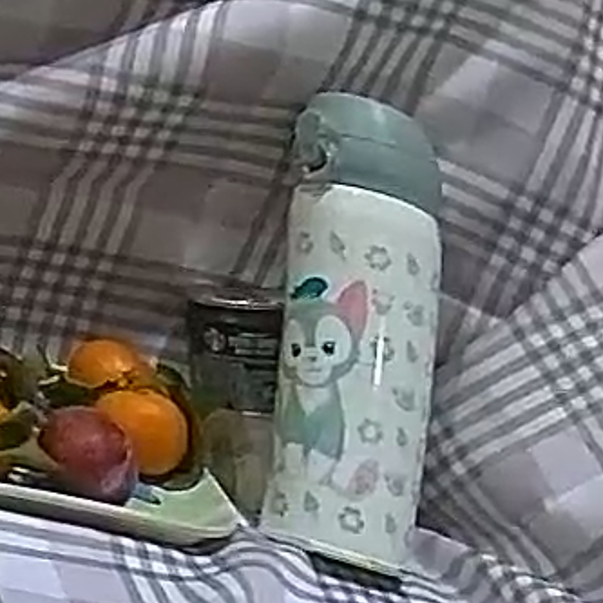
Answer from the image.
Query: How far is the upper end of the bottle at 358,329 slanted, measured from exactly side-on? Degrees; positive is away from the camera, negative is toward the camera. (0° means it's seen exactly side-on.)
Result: 9
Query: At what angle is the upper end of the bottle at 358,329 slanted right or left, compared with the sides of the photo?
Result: Right by 4°.
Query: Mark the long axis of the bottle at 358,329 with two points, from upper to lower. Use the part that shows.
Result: 364,98 and 333,561
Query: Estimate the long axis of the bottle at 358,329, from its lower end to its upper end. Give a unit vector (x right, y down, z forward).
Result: [0.15, -0.98, 0.16]
